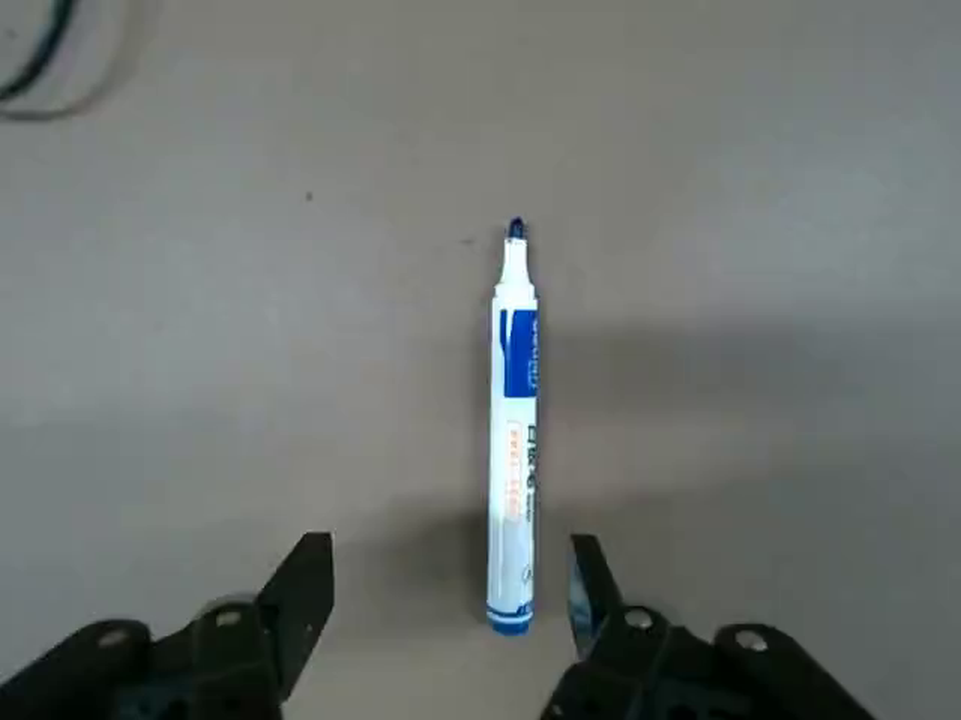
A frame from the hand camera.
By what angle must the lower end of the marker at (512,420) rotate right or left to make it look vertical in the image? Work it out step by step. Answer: Ends: lower (510,635); upper (514,218)
Result: turn it right by 1 degree
